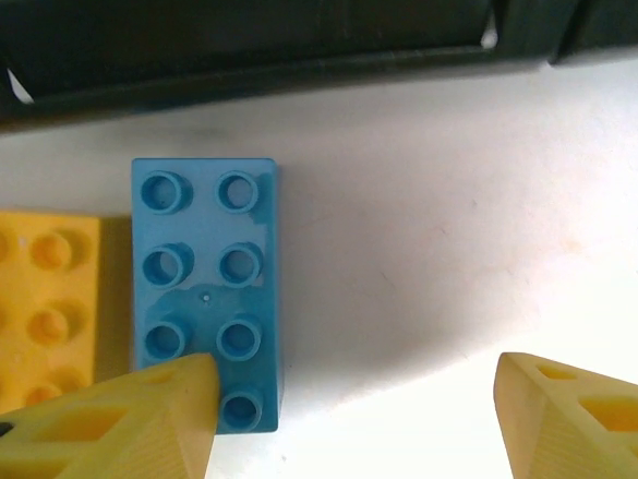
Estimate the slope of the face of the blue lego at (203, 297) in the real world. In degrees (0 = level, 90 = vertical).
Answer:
2 deg
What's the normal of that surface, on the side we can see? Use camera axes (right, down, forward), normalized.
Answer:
x=0.00, y=0.07, z=-1.00
